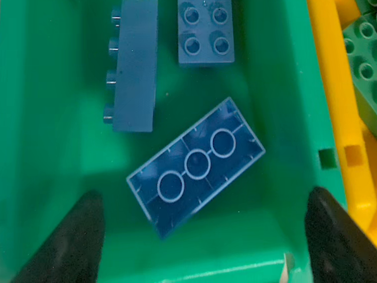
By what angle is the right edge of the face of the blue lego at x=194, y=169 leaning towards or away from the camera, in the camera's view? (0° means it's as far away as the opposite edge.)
4 deg away from the camera.
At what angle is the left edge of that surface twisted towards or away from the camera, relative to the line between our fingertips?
4 deg towards the camera.
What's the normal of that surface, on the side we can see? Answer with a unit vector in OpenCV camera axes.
[0.04, 0.01, -1.00]
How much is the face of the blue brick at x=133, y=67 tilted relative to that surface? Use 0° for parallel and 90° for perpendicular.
3 deg.
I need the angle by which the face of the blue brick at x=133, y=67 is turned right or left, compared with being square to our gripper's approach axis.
5 deg right.
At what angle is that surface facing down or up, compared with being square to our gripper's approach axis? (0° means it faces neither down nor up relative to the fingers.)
44 deg up.
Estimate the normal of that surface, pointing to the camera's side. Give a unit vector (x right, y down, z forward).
[0.03, 0.05, -1.00]
